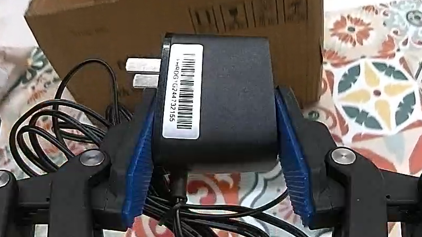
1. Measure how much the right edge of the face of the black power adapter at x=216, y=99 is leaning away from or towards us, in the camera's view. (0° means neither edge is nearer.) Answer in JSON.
{"direction": "away", "degrees": 2}
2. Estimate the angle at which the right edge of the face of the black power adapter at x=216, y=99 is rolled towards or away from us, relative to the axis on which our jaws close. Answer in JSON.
{"direction": "away", "degrees": 1}
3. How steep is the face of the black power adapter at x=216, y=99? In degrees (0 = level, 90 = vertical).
19 deg
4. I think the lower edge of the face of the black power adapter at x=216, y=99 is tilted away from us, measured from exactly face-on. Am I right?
no
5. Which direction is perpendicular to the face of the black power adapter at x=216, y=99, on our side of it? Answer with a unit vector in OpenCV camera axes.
[0.01, -0.36, -0.93]
